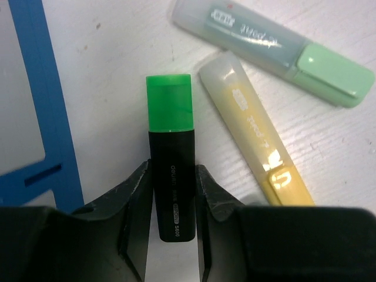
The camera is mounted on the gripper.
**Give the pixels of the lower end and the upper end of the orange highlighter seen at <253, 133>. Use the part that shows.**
<294, 212> and <214, 58>

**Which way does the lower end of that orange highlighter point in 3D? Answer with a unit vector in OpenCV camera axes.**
x=0.46, y=0.89, z=-0.01

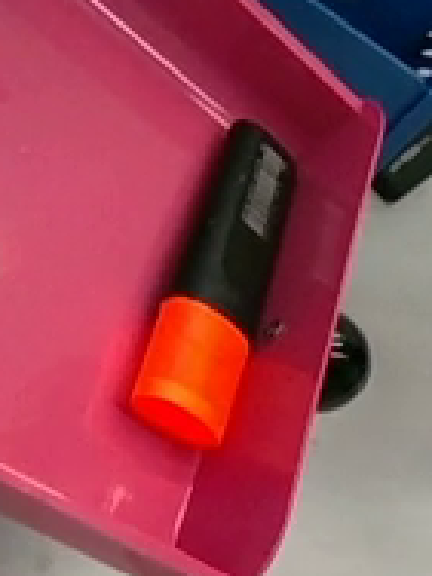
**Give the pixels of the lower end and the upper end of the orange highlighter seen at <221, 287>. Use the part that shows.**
<170, 442> and <272, 130>

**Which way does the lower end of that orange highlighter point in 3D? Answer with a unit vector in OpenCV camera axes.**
x=-0.25, y=0.74, z=-0.62

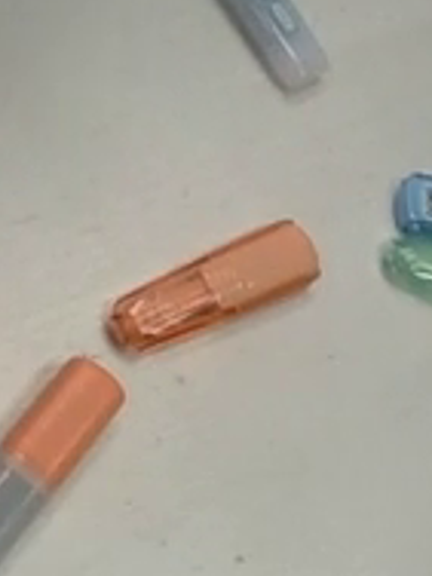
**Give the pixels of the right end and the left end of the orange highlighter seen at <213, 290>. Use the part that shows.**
<313, 244> and <111, 338>

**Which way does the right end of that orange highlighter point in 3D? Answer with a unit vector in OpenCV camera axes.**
x=0.82, y=-0.38, z=0.42

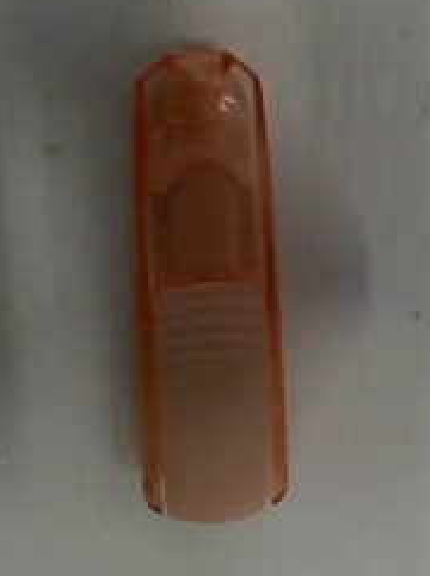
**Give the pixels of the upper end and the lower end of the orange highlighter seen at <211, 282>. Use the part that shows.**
<197, 46> and <225, 521>

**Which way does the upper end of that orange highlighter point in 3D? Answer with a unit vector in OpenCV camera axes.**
x=-0.05, y=-0.93, z=-0.37

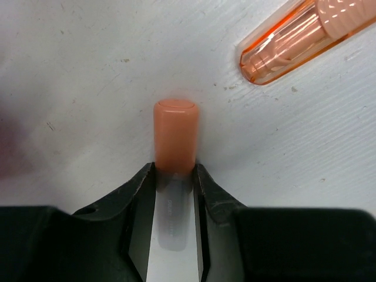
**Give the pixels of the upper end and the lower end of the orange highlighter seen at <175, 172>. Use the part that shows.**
<179, 99> and <169, 250>

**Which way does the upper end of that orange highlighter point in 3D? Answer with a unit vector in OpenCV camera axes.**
x=0.08, y=-0.84, z=-0.53

